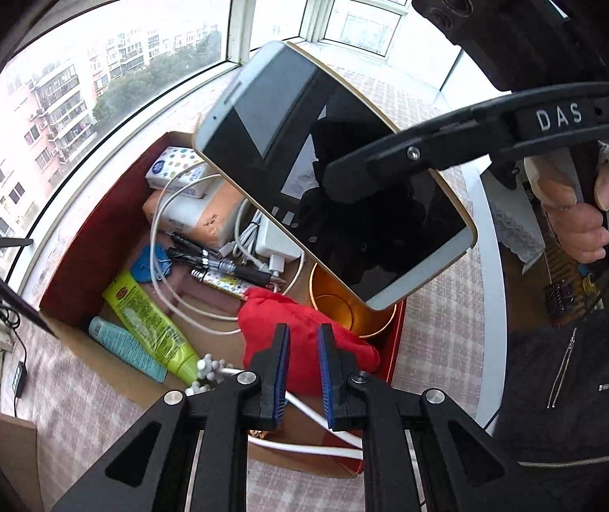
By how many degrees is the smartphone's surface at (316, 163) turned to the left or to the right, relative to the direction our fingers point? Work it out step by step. Normal (right, down, forward): [-0.21, 0.44, -0.87]
Fingers: [-0.01, -0.22, 0.97]
Result: 12 deg left
